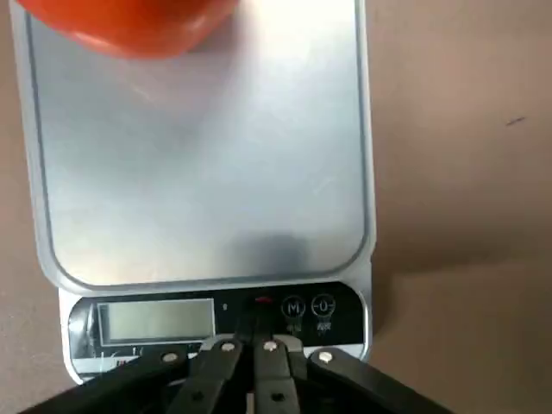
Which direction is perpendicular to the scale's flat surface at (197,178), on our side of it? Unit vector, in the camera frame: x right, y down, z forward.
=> (0.06, 0.05, -1.00)
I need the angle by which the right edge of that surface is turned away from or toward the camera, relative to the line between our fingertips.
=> Away by 5°
